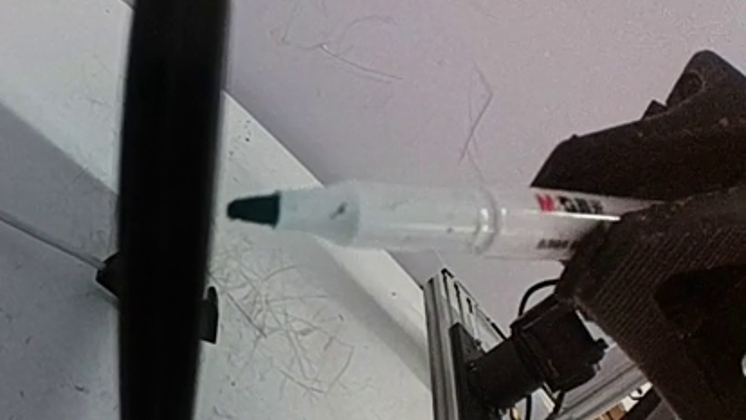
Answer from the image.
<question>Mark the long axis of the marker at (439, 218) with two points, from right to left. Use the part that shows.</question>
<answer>(650, 229) and (227, 212)</answer>
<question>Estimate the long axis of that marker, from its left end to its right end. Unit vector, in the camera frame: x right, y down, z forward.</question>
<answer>[0.89, 0.03, 0.46]</answer>
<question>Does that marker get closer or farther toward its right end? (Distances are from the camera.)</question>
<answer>Farther.</answer>
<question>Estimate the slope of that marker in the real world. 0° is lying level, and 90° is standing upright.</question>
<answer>31°.</answer>
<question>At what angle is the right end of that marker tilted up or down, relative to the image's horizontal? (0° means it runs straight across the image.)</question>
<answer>Down by 2°.</answer>
